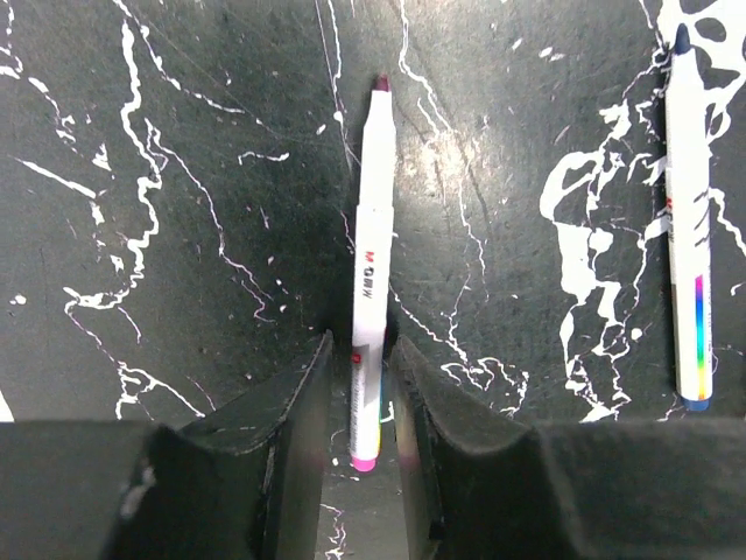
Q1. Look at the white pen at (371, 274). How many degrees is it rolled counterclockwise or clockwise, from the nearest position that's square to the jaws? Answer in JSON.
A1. {"direction": "clockwise", "degrees": 3}

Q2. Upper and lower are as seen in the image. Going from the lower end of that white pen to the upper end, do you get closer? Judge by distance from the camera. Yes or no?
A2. Yes

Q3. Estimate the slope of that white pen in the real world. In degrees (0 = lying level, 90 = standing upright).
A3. 4°

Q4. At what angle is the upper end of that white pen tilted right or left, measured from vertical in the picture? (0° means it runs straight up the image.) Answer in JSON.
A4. {"direction": "right", "degrees": 3}

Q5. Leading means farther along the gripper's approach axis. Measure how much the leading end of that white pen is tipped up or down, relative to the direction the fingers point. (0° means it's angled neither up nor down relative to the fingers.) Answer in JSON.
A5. {"direction": "up", "degrees": 65}

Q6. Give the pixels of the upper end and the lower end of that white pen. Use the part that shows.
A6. (382, 76) and (361, 470)

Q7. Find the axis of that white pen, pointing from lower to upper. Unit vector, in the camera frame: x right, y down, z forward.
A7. x=0.05, y=-0.91, z=-0.41

